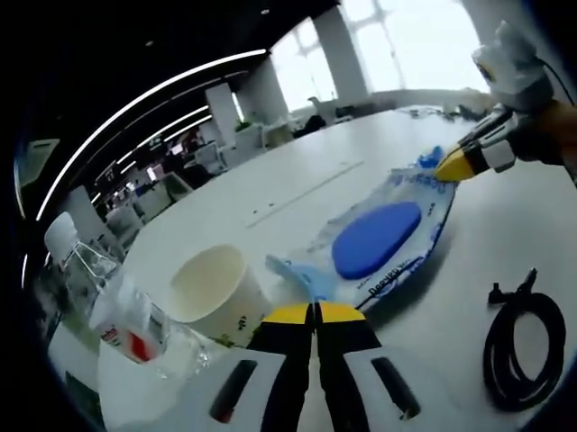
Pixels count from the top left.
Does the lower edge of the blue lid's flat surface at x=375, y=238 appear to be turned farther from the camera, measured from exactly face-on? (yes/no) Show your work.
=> Normal (right, down, forward): [-0.47, -0.78, -0.41]
Result: no
